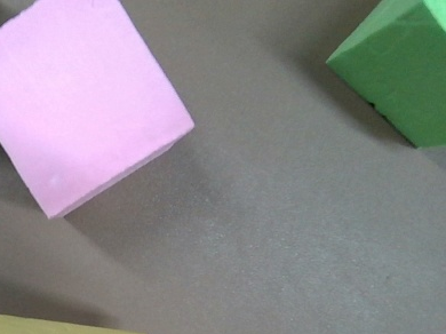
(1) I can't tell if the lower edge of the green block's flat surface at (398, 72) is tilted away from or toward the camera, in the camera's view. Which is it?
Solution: Away from the camera.
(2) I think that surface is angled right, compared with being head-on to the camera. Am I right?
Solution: No.
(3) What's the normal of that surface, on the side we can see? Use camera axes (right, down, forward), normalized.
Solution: x=-0.65, y=0.73, z=-0.23
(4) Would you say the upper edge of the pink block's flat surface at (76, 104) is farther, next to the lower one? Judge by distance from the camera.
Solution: Yes.
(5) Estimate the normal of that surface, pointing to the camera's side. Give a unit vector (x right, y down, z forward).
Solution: x=0.25, y=-0.09, z=-0.96
